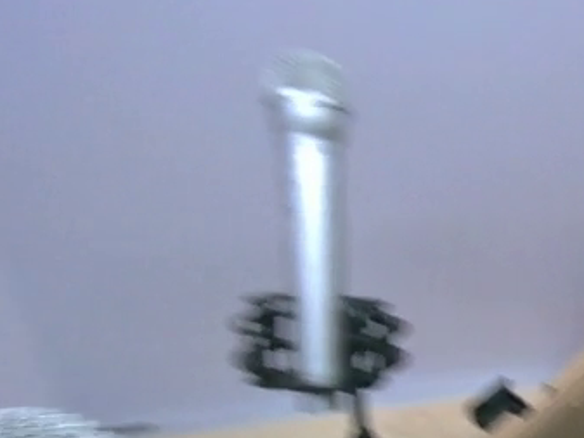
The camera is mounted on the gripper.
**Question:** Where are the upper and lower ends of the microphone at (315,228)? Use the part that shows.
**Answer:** (305,50) and (325,394)

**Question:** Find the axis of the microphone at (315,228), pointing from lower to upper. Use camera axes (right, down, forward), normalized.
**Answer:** [-0.02, -0.99, 0.12]

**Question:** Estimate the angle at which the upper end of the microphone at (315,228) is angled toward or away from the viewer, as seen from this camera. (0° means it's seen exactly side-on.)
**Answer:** away by 7 deg

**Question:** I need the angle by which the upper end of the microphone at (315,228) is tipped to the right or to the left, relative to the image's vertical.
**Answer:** left by 3 deg

